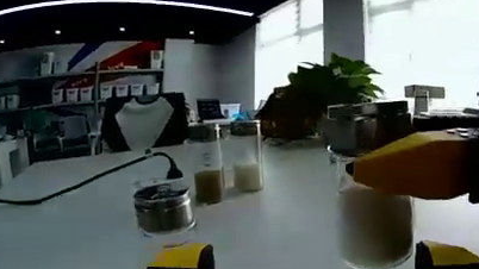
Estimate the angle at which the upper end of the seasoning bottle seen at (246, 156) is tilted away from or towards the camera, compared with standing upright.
towards by 1 deg

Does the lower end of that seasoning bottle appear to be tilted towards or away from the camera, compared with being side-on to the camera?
away

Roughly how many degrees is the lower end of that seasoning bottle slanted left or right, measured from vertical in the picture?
right by 5 deg

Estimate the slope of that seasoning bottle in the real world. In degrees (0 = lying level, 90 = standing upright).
88 deg

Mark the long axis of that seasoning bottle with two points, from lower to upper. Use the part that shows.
(249, 191) and (243, 121)

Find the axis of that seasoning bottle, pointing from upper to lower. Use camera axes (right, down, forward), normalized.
[0.07, 0.99, 0.11]

